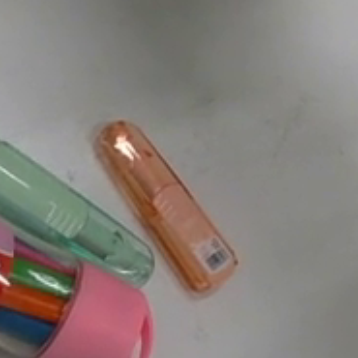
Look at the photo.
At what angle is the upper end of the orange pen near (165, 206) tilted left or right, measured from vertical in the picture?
34° left

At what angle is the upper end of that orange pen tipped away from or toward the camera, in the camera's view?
5° away

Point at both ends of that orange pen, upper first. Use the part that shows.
(108, 121) and (220, 287)

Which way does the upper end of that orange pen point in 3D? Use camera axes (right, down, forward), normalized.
[-0.56, -0.82, 0.11]

